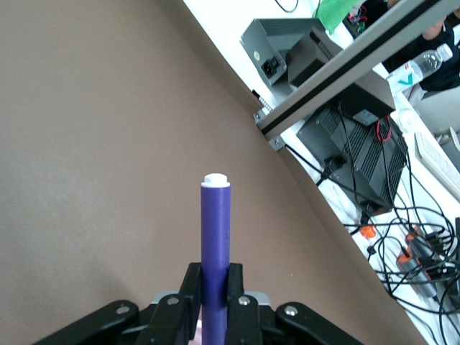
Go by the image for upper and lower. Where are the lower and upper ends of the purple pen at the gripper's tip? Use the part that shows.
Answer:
[212, 344] and [217, 173]
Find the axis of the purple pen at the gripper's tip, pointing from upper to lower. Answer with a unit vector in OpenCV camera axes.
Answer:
[-0.04, 0.99, 0.12]
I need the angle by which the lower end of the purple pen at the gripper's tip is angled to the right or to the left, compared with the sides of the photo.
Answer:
2° to the left.
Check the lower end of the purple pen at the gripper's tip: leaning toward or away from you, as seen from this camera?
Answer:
Away from me.
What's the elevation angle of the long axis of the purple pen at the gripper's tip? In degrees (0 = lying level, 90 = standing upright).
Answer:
29°.
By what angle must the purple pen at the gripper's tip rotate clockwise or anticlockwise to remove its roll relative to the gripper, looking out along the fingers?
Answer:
Turn it 3° anticlockwise.
